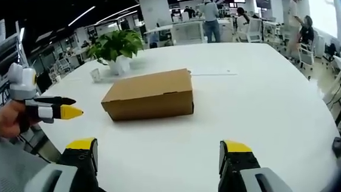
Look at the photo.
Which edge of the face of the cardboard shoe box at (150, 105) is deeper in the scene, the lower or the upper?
The lower edge
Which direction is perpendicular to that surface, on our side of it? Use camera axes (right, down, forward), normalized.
(-0.01, 0.60, -0.80)
